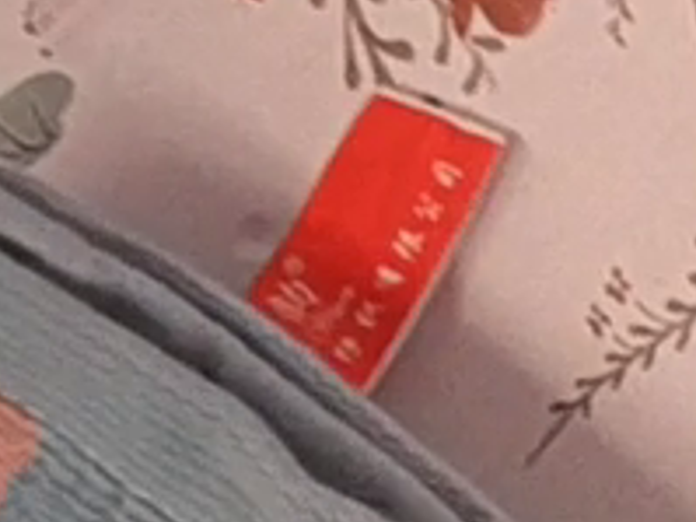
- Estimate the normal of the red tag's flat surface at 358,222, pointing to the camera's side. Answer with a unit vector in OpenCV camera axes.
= x=-0.29, y=-0.38, z=-0.88
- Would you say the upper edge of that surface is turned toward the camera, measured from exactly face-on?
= no
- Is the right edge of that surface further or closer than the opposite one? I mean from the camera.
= closer
